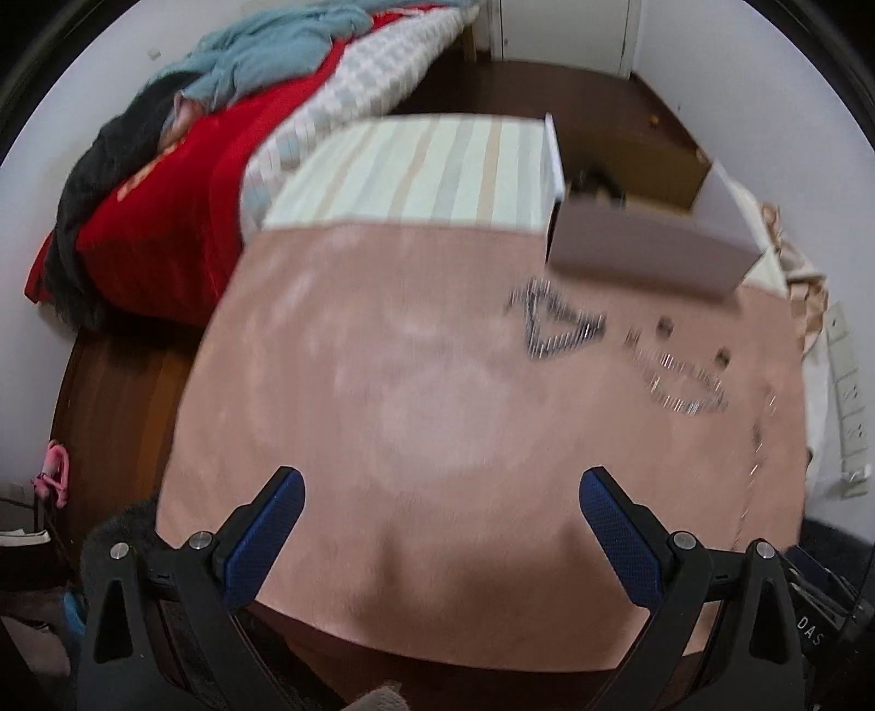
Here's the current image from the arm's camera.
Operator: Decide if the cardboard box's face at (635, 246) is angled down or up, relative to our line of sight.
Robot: down
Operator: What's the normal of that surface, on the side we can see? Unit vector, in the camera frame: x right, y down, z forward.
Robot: [-0.14, 0.92, -0.37]
